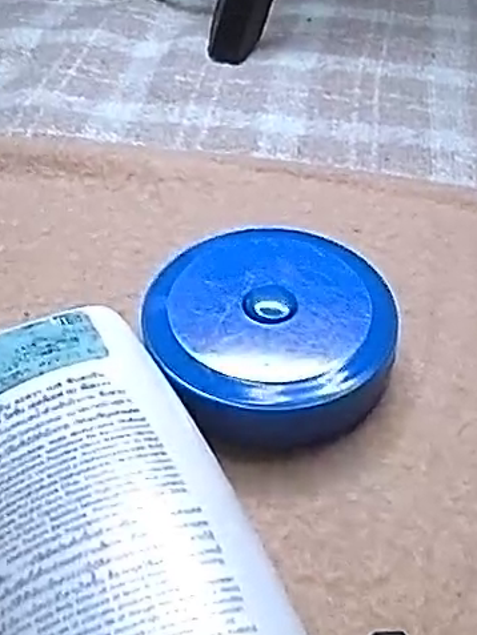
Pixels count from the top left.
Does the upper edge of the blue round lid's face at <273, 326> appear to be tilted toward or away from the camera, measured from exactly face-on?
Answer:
Away from the camera.
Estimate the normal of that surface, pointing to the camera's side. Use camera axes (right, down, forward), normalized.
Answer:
(-0.01, -0.67, -0.74)
